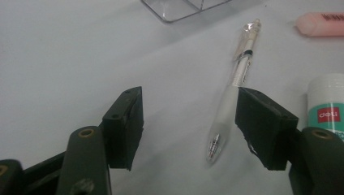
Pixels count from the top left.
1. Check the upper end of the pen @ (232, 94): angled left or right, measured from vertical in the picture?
right
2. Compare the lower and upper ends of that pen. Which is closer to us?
the lower end
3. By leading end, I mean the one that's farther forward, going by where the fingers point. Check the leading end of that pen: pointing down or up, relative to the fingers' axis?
up
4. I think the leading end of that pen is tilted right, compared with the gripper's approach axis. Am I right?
yes
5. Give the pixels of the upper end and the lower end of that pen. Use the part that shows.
(256, 18) and (209, 162)
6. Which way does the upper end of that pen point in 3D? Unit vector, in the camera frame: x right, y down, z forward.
[0.42, -0.75, 0.51]
